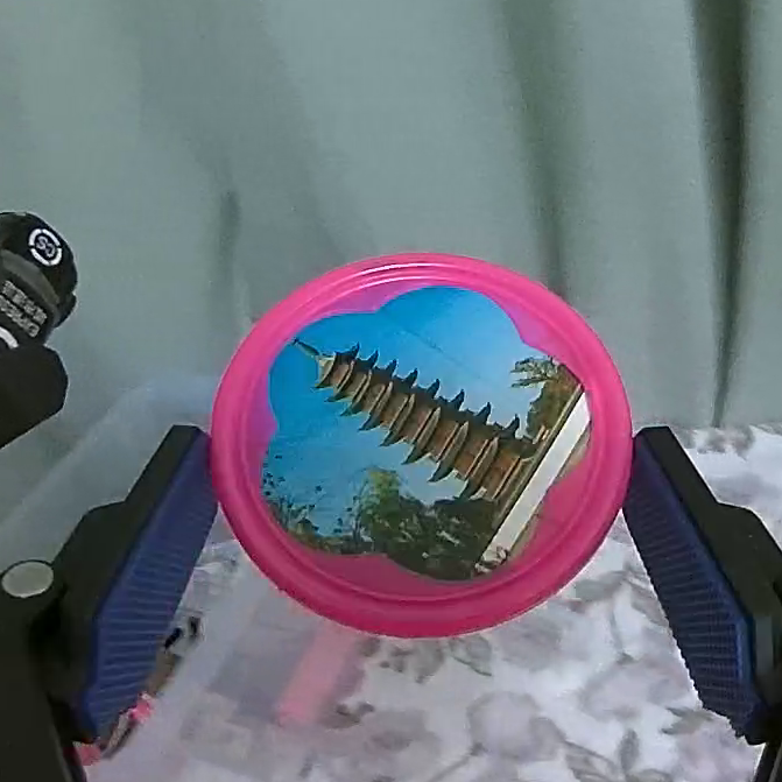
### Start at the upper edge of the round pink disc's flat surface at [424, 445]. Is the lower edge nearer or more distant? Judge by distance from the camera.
nearer

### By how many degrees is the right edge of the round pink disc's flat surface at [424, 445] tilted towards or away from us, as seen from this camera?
towards by 2°

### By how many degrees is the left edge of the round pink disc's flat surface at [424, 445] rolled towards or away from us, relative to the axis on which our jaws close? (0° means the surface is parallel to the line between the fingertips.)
away by 3°

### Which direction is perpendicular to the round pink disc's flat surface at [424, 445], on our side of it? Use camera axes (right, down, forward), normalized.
[-0.08, -0.39, -0.92]

